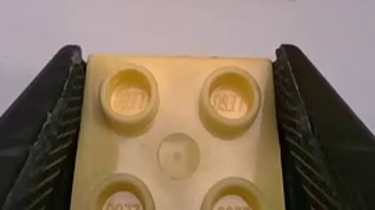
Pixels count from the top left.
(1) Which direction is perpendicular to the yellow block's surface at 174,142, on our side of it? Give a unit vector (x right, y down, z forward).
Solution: [0.05, -0.25, -0.97]
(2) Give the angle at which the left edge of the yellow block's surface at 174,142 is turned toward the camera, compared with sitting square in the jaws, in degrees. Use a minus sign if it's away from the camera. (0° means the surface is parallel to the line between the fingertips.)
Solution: 2
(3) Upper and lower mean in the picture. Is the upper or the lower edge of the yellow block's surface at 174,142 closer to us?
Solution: lower
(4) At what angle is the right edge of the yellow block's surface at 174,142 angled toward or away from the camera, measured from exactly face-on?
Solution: away by 2°
